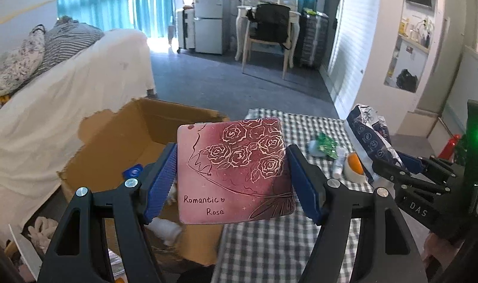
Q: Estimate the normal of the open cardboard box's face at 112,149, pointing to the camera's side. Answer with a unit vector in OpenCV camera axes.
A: [0.98, 0.11, -0.17]
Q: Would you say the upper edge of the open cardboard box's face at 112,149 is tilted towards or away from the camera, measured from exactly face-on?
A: Towards the camera.
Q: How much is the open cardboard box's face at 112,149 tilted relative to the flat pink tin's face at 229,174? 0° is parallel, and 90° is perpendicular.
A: 82°.
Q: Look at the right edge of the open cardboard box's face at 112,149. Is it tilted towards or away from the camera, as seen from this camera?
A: Away from the camera.
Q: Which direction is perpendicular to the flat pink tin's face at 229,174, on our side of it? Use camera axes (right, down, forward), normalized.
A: [0.01, -0.30, -0.96]
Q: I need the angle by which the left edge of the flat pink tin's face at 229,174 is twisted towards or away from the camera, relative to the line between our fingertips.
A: Away from the camera by 2°.
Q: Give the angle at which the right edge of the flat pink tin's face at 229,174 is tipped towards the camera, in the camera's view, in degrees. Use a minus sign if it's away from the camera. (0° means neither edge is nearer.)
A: 2
